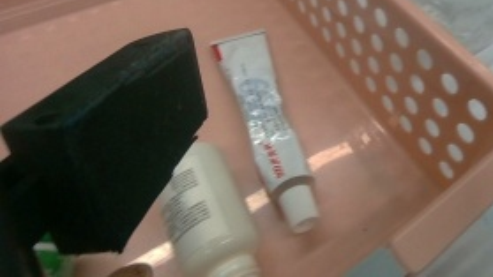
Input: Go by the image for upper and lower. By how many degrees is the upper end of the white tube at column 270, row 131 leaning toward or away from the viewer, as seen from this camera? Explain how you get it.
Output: Ends: upper column 238, row 35; lower column 304, row 231
Axis, lower to upper (right, down, forward): [-0.23, -0.78, 0.59]
Result: 38° away
